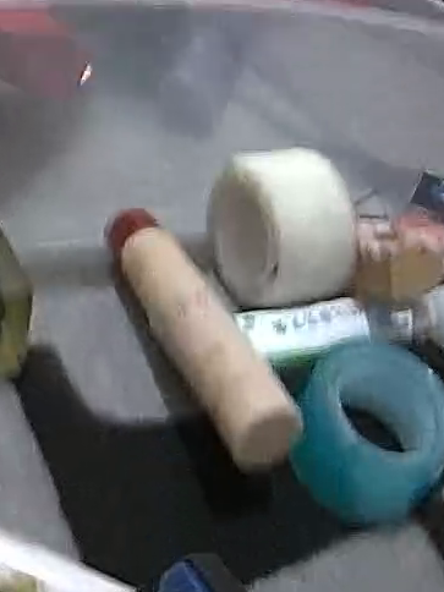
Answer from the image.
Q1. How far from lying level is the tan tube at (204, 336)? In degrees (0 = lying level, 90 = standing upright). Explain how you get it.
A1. Ends: upper (120, 214); lower (280, 462)
Axis, lower to upper (right, down, forward): x=-0.41, y=-0.53, z=0.74
Up: x=0.29, y=-0.73, z=-0.62
Result: 11°

